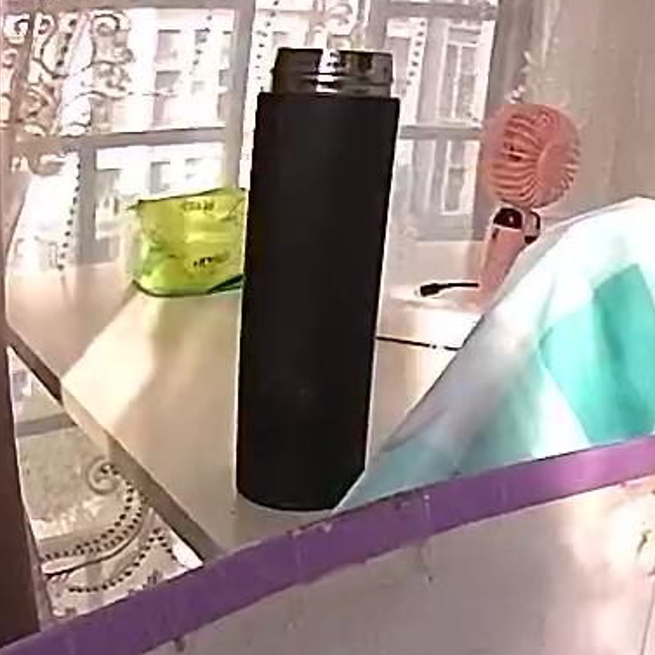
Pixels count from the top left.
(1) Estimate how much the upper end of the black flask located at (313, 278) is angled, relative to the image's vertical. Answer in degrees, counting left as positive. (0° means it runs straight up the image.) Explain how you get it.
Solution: Ends: upper (336, 48); lower (299, 511)
Result: -4
